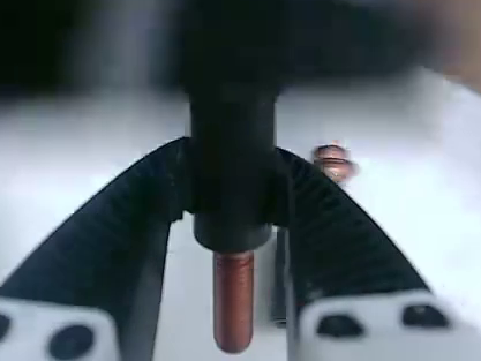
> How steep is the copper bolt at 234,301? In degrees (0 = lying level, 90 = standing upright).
57 deg.
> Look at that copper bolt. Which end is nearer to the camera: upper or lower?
Upper.
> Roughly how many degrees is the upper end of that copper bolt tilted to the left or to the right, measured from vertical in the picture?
Left by 3 deg.
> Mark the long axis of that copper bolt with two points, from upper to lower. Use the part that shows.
232,253 and 237,353
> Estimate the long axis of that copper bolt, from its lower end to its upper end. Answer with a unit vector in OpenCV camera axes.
[-0.03, -0.85, -0.53]
